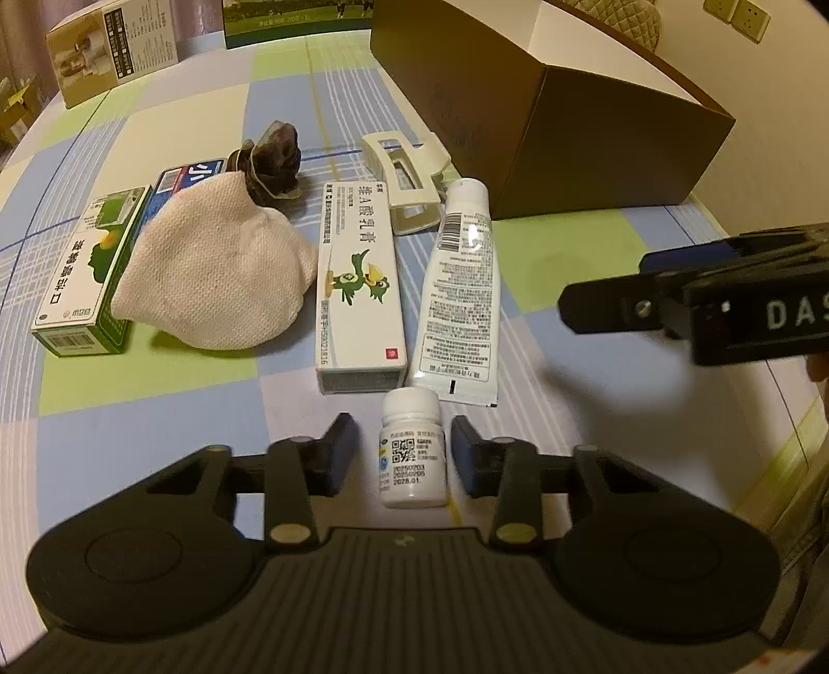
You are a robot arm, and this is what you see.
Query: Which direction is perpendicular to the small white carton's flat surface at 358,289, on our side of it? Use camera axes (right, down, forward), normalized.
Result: (0.13, -0.50, -0.86)
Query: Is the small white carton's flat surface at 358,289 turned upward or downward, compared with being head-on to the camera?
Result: up
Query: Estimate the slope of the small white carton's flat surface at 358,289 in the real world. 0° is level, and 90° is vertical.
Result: 1 degree
